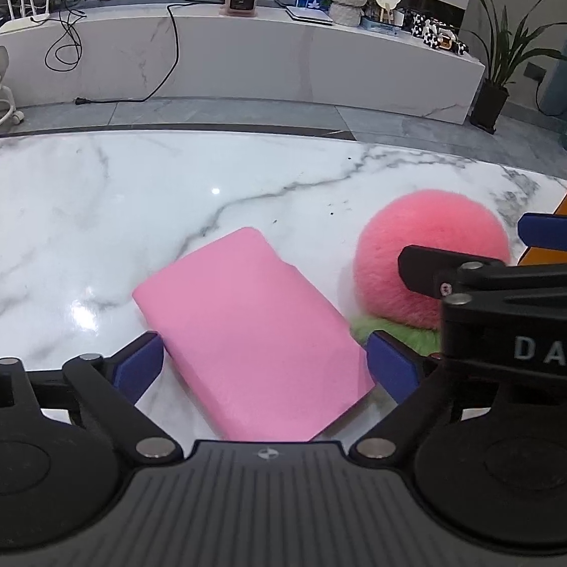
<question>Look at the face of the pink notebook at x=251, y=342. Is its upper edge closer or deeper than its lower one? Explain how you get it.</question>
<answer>Normal (right, down, forward): x=-0.04, y=-0.53, z=-0.85
Result: Deeper</answer>
